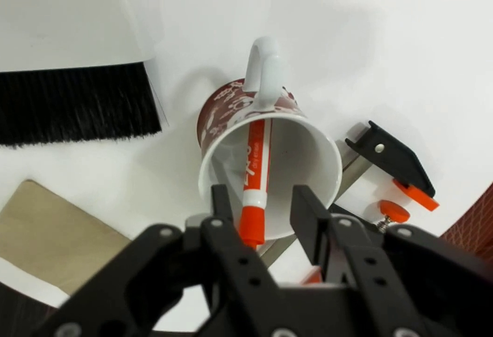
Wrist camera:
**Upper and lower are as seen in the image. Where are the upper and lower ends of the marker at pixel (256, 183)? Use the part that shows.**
(262, 119) and (249, 248)

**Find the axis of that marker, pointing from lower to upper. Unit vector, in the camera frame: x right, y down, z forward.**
x=0.10, y=-0.97, z=0.23

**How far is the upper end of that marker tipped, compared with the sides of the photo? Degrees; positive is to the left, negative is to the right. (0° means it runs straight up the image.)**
-6

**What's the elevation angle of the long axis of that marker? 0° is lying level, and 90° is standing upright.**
41°

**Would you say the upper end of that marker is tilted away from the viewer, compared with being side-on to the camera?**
yes

